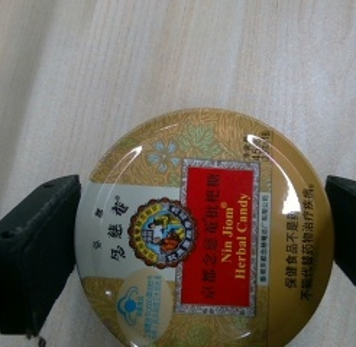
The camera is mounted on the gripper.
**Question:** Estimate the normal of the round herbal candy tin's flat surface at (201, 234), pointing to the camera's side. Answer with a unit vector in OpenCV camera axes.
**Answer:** (0.02, -0.09, -1.00)

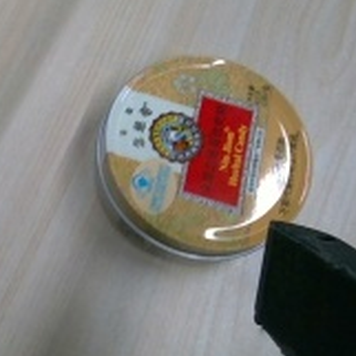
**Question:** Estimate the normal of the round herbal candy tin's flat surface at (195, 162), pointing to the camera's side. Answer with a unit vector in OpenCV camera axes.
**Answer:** (0.31, -0.35, -0.88)

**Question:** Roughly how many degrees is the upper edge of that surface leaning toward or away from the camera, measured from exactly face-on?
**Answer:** Away from the camera by 24 degrees

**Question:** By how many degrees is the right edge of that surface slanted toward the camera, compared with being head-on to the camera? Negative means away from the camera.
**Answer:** -22

